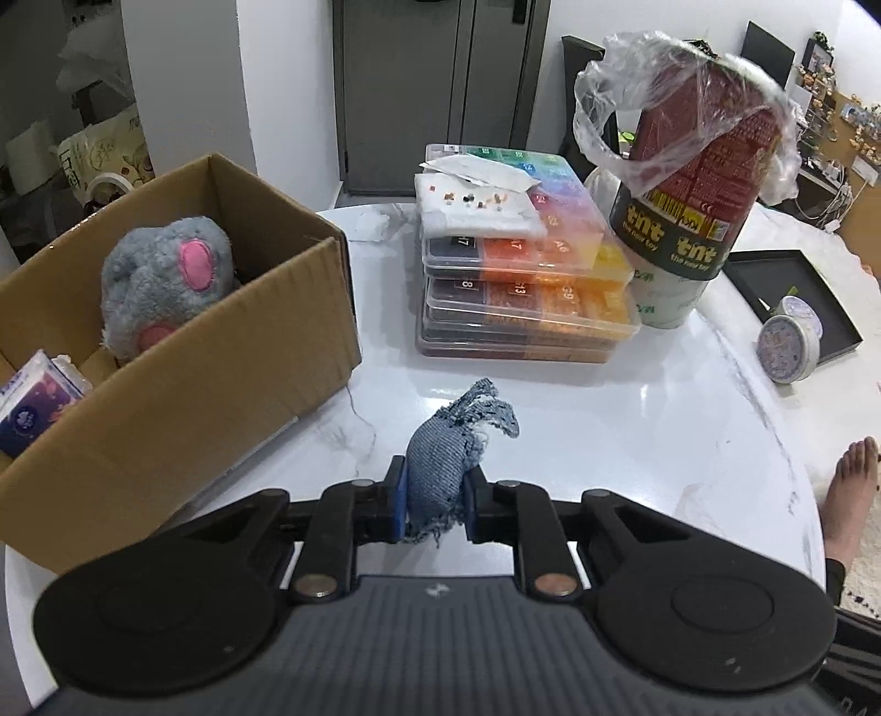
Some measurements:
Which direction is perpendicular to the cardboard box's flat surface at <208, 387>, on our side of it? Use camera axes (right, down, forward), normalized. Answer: [0.74, 0.50, -0.46]
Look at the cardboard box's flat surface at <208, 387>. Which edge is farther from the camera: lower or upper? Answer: Lower
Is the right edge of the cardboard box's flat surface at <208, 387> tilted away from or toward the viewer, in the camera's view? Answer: Away
